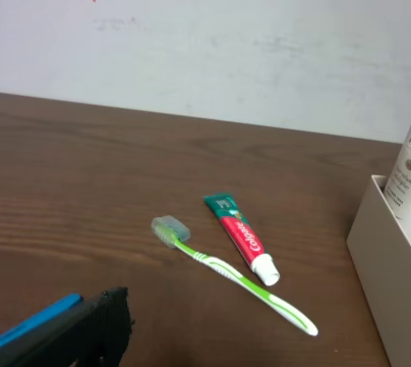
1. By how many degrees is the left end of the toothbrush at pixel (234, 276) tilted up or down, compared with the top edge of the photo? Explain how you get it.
Ends: left (151, 222); right (318, 331)
Result: 33° up
